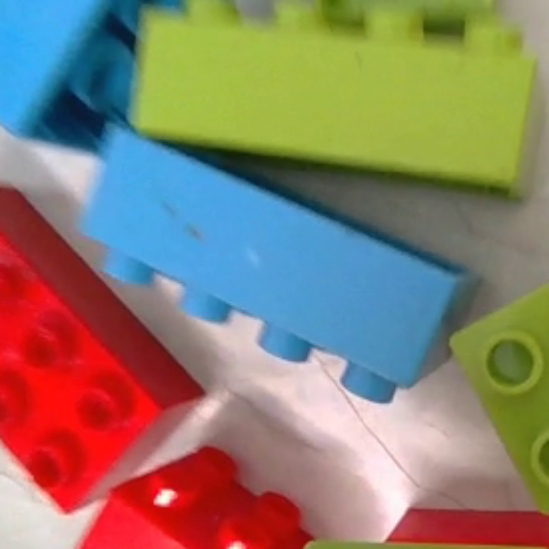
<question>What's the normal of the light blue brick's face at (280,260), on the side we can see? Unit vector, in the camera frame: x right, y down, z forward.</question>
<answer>(-0.38, 0.02, -0.93)</answer>
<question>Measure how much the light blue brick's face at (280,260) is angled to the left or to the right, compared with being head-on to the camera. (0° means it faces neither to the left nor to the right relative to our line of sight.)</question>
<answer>22° to the left.</answer>
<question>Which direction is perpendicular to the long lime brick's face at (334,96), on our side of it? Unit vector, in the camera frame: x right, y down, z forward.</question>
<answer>(-0.38, -0.01, -0.92)</answer>
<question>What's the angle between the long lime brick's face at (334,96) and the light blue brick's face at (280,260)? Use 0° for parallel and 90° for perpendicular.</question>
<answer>2°.</answer>
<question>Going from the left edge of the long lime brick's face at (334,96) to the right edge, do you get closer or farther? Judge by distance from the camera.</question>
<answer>Closer.</answer>
